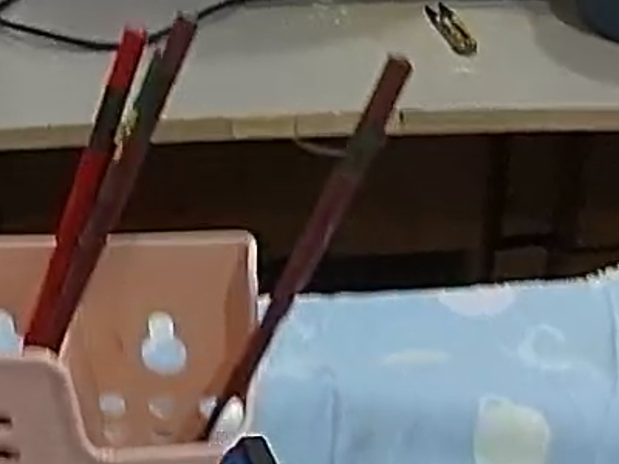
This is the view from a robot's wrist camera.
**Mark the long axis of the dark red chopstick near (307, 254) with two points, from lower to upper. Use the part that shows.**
(201, 444) and (405, 59)

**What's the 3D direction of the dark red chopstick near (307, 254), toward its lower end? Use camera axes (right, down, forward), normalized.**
x=-0.46, y=0.87, z=0.19

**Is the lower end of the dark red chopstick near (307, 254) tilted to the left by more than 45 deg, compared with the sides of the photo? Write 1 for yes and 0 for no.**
0

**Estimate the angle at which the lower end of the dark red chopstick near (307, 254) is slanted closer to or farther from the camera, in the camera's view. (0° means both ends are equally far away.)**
farther from the camera by 13 deg

